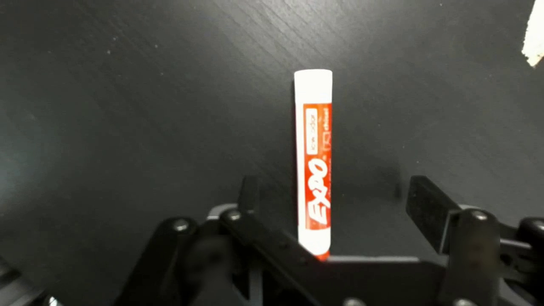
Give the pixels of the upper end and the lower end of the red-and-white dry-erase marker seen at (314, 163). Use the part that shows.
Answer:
(313, 69) and (315, 260)
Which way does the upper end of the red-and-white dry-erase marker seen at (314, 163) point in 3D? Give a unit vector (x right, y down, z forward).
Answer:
(-0.03, -0.99, -0.11)
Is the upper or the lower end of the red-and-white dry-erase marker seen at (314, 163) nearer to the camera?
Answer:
the upper end
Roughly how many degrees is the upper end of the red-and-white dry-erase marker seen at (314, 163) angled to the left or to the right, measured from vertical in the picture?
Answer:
1 deg to the left
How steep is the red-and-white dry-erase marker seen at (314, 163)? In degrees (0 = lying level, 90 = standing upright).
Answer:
1 deg
